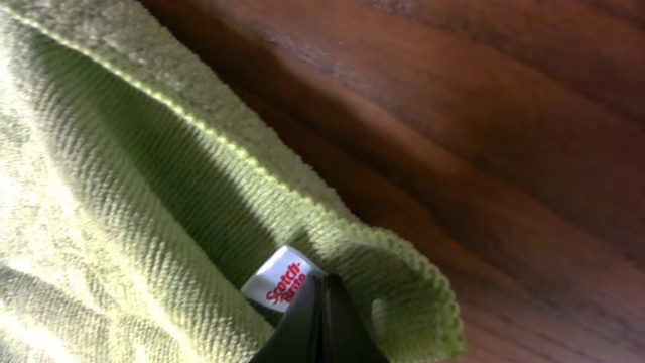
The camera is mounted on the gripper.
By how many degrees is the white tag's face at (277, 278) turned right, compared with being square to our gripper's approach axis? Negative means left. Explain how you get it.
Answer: Normal (right, down, forward): (-0.24, 0.23, -0.94)
Fingers: (0.00, -0.42, 0.91)
Result: -14
